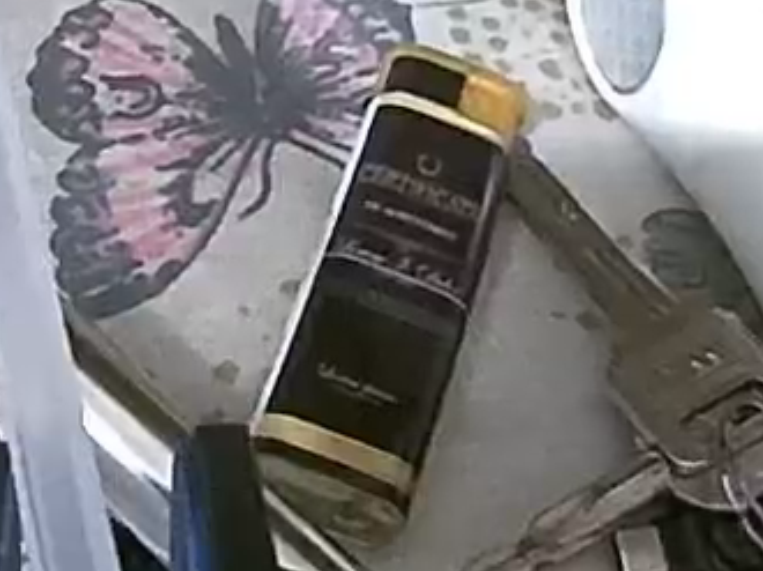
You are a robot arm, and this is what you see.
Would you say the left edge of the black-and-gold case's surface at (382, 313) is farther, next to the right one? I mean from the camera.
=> no
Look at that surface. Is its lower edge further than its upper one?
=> no
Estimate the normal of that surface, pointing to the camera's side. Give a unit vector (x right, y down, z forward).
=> [0.29, -0.48, -0.83]
